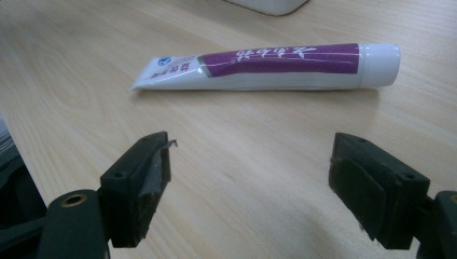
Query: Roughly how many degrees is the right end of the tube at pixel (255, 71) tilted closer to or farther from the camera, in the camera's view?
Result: closer to the camera by 15 deg
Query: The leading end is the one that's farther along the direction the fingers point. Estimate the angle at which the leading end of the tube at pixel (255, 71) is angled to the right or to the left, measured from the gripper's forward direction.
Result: to the left by 72 deg
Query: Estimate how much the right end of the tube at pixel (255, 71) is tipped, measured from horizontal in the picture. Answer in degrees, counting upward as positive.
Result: 2
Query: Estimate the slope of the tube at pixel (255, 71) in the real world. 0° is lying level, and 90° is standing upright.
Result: 4 deg
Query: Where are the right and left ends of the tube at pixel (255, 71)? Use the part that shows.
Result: (399, 66) and (129, 75)
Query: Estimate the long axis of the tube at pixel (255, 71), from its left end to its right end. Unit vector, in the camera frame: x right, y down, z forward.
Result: (0.95, 0.04, -0.31)
